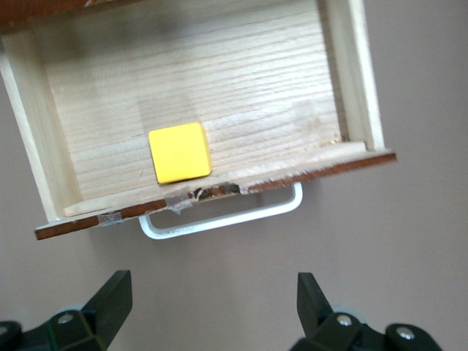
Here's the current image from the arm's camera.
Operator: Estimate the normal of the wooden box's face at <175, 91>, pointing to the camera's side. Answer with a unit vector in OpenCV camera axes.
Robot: [0.02, 0.11, -0.99]
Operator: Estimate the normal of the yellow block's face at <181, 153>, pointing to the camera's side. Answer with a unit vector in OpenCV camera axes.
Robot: [0.03, 0.09, -1.00]
